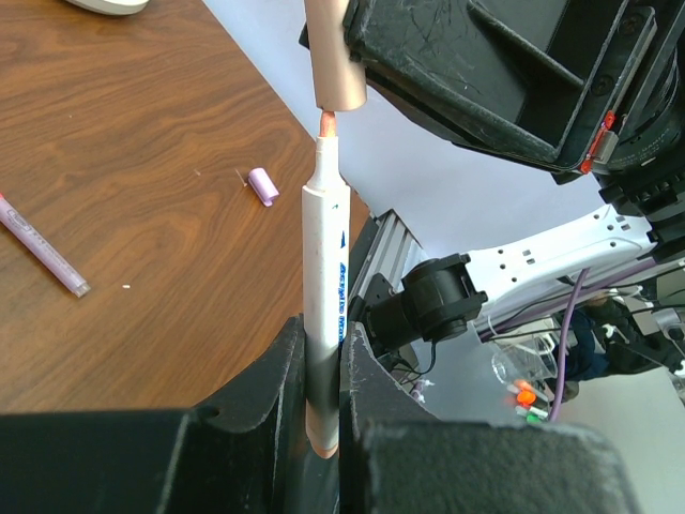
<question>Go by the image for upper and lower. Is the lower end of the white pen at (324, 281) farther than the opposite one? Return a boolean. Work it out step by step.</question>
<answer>Ends: lower (320, 457); upper (327, 112)
Axis, upper to lower (right, down, forward): (-0.03, 0.93, 0.36)
Result: true</answer>
